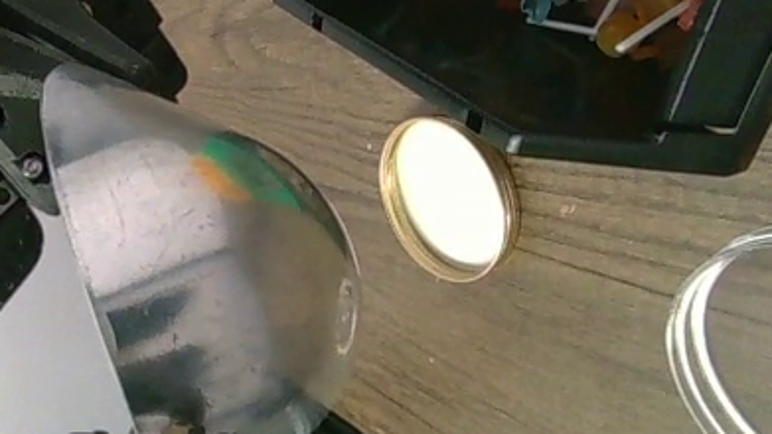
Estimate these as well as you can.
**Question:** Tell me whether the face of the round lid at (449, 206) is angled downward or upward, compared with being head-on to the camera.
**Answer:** Downward

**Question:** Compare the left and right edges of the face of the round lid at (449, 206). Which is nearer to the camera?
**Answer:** The right edge

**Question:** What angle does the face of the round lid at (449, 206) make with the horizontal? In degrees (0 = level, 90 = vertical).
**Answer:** 1 deg

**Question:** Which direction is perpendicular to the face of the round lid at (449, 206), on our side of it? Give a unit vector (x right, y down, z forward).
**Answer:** [-0.78, 0.29, -0.56]

